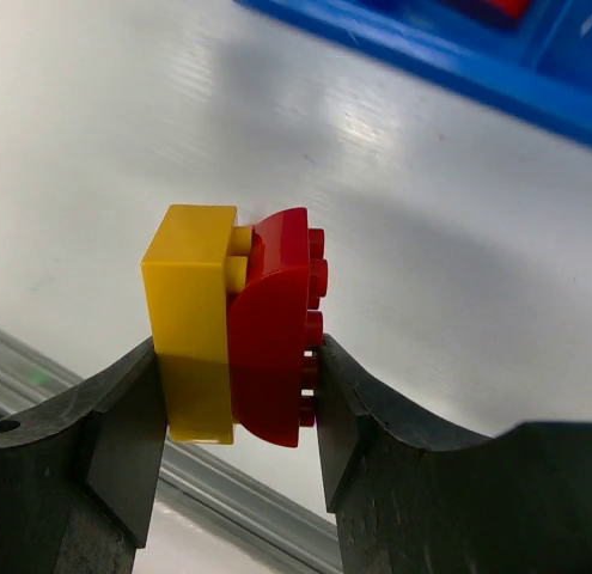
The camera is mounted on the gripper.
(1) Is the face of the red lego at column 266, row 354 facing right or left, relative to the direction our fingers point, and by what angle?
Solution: 3 degrees left
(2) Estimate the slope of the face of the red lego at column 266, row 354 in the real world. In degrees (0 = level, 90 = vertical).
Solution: 22 degrees
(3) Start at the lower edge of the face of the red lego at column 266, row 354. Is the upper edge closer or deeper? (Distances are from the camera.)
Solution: Closer
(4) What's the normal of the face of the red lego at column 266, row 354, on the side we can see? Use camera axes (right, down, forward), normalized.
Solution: (0.01, 0.55, -0.84)
